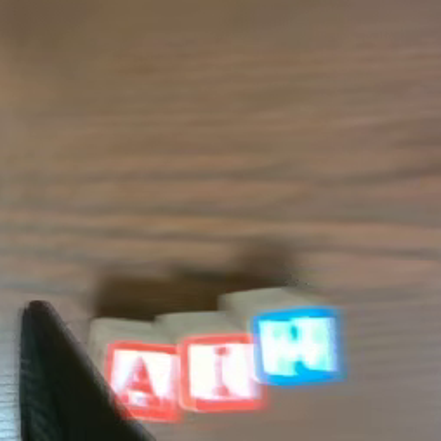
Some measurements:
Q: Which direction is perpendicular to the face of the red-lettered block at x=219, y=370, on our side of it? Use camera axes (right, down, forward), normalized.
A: x=0.42, y=0.13, z=-0.90
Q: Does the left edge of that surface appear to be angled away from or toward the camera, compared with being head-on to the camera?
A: Toward.
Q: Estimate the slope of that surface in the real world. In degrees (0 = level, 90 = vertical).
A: 0 degrees.
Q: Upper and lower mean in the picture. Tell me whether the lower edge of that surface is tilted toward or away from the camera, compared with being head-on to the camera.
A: Away.
